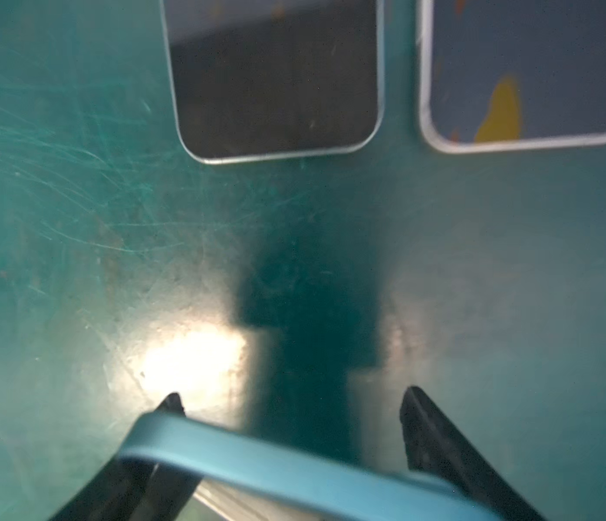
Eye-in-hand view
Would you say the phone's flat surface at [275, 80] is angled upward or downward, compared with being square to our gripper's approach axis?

Up.

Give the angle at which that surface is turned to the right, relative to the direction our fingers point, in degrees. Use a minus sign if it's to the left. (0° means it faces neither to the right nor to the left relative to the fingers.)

-6

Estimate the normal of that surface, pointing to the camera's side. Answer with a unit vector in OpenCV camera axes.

[-0.03, 0.30, -0.95]

